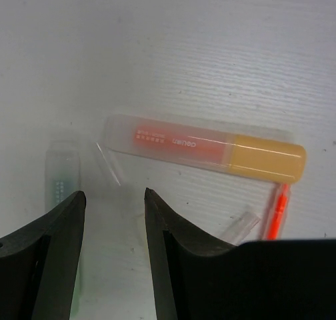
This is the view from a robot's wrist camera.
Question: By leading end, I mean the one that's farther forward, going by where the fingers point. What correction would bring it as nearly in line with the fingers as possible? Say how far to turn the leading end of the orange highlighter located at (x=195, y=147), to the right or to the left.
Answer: turn it 72 deg to the right

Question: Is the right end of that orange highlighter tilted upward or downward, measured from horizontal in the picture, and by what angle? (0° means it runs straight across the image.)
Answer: 11 deg downward

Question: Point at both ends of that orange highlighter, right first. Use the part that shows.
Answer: (x=304, y=168) and (x=102, y=128)

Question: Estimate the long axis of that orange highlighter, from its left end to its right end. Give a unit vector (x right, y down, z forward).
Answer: [0.98, 0.21, -0.05]

